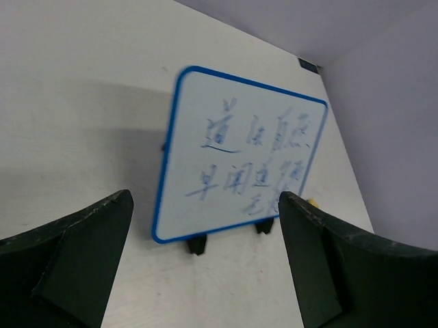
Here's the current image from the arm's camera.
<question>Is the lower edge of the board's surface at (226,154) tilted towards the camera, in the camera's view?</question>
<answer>No</answer>
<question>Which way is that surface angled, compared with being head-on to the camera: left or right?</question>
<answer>Right</answer>
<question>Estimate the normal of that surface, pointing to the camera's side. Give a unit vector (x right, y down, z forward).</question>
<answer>x=0.64, y=0.31, z=-0.70</answer>
